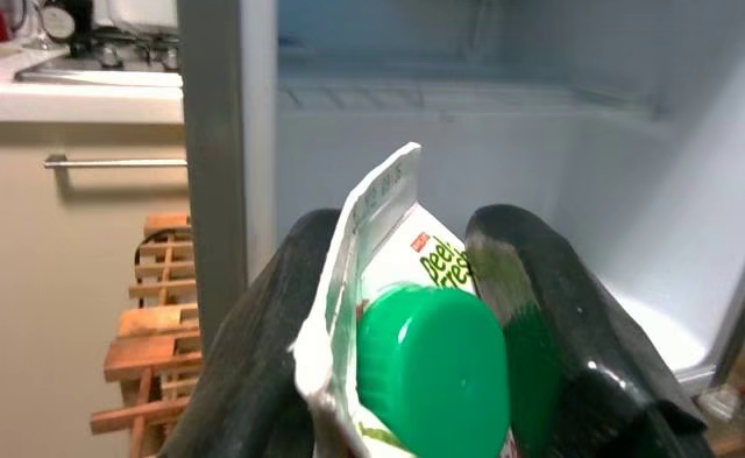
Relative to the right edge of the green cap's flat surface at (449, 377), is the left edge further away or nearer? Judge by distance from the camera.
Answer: Nearer
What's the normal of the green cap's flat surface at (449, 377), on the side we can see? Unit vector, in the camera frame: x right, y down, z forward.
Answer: (0.42, -0.18, -0.89)
